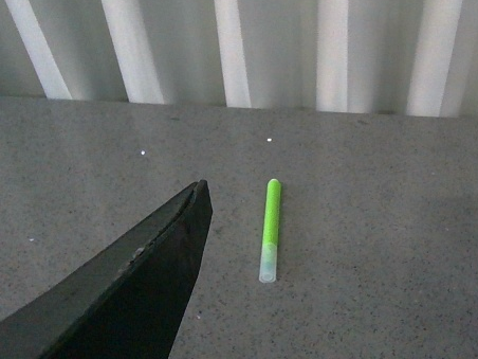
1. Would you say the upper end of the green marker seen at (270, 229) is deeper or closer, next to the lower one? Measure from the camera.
deeper
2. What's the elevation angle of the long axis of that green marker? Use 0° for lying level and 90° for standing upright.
3 degrees
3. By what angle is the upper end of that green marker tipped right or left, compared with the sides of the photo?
right by 4 degrees
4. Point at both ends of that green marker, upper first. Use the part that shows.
(274, 179) and (267, 282)
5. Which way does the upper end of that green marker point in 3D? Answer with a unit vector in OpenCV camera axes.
(0.10, -0.68, 0.72)
